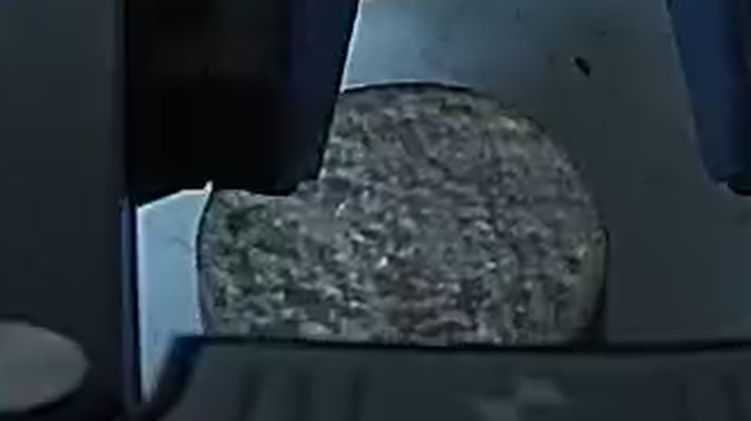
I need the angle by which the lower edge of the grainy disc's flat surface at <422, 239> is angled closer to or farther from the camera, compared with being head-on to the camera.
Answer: 32 deg closer
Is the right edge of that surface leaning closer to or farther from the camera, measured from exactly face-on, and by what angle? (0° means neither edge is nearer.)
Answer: 3 deg farther
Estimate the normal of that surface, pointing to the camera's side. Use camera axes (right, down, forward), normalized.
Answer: x=0.02, y=-0.54, z=-0.84
